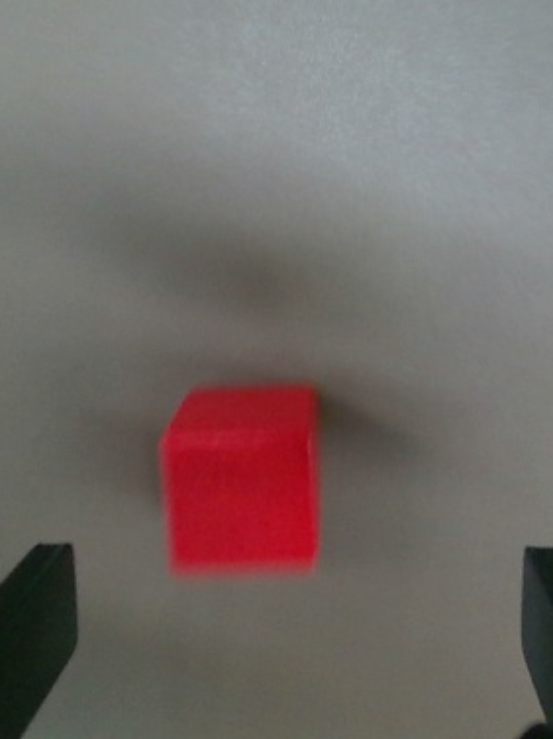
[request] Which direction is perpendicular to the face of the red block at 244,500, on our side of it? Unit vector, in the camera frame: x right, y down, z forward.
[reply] x=-0.08, y=0.30, z=-0.95
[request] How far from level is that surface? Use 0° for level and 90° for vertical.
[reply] 2°
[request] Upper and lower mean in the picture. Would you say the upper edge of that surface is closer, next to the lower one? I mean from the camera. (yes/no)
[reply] yes
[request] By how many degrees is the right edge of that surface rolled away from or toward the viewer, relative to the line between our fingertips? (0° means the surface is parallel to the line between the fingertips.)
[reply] 1° away from the viewer
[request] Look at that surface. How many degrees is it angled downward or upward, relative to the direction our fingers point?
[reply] 6° downward
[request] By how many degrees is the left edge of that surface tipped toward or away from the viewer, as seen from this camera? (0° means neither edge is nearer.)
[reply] 7° away from the viewer
